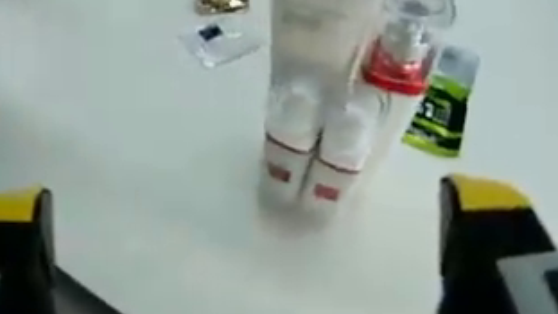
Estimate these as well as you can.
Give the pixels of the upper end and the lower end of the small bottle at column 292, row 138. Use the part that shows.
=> column 302, row 76 and column 281, row 200
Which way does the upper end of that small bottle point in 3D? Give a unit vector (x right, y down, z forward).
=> (0.09, -0.63, -0.77)
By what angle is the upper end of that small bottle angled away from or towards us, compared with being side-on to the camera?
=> towards by 49 degrees
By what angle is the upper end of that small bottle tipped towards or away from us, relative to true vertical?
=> away by 7 degrees
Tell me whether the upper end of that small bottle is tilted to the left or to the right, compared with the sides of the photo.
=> right
